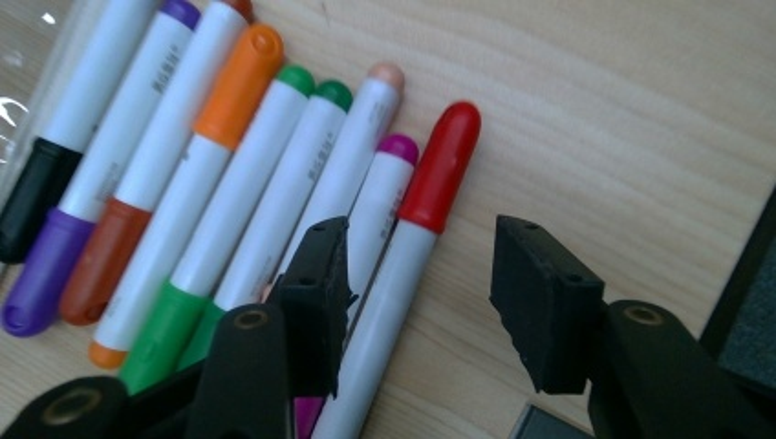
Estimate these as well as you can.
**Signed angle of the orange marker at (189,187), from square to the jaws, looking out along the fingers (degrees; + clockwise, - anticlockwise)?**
26

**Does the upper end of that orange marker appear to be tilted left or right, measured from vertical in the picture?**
Right

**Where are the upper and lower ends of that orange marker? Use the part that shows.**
(269,27) and (102,366)

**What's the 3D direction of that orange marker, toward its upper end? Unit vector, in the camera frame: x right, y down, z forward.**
(0.41, -0.91, 0.07)

